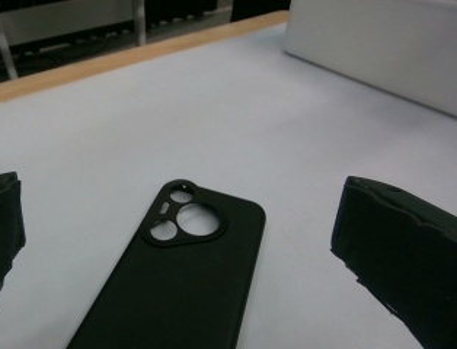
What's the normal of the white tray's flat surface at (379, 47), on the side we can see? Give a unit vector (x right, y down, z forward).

[-0.71, 0.43, -0.55]

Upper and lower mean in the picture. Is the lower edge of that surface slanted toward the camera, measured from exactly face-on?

no

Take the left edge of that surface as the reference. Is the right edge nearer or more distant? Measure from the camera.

nearer

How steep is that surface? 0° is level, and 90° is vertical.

87°

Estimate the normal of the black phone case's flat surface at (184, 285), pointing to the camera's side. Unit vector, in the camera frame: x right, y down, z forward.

[0.15, -0.73, -0.66]

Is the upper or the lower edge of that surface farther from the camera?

the upper edge

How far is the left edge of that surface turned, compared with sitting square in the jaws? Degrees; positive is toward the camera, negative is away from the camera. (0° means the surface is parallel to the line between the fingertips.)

-1

